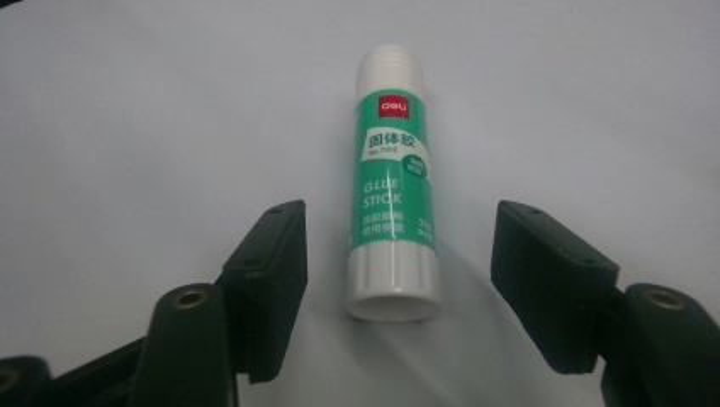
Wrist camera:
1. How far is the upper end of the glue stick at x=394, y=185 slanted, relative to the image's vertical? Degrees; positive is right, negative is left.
-1
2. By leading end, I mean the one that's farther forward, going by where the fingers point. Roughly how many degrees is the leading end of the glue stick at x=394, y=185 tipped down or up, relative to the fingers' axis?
Up by 40 degrees.
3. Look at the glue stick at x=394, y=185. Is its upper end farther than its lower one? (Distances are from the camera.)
Yes.
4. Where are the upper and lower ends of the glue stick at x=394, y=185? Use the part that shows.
x=392, y=44 and x=395, y=321
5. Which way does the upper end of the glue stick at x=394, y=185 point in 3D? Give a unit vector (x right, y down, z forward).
(0.04, -0.84, 0.54)
